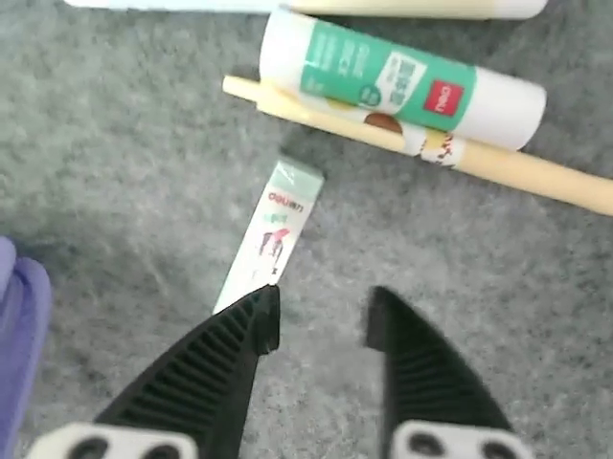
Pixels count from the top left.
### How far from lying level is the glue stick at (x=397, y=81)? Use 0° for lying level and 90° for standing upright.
1 degree.

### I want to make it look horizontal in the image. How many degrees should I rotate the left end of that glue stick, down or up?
Turn it 17 degrees down.

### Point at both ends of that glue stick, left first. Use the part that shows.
(x=263, y=39) and (x=539, y=124)

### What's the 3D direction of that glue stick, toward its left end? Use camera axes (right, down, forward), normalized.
(-0.96, -0.29, 0.01)

